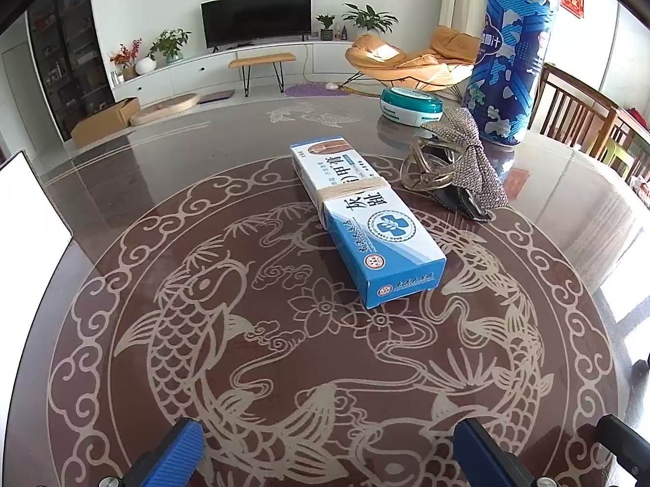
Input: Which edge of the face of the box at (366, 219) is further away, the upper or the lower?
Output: The upper edge
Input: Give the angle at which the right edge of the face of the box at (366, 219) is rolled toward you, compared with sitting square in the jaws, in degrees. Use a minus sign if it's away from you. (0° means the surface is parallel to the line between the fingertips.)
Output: 5
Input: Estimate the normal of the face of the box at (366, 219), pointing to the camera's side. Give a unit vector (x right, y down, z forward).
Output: (-0.07, -0.71, -0.70)
